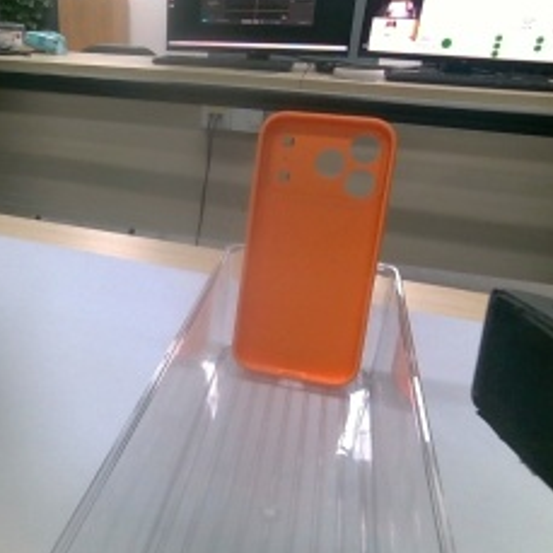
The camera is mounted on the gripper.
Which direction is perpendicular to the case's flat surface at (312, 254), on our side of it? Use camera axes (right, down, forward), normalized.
x=-0.06, y=0.10, z=-0.99
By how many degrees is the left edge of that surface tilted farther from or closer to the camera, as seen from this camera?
0°.
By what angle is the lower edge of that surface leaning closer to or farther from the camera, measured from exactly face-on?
3° farther.
